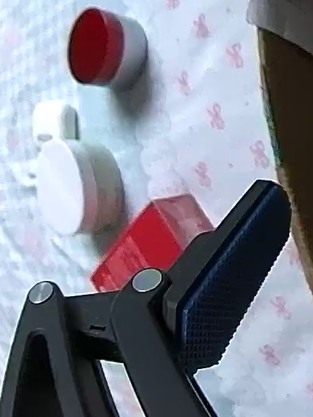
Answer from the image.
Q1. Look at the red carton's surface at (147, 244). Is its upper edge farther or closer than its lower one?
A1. closer

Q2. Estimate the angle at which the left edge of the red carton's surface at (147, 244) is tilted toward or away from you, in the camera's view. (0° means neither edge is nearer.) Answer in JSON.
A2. {"direction": "away", "degrees": 44}

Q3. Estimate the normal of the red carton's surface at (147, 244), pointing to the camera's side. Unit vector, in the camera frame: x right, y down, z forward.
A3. [-0.66, 0.15, -0.73]

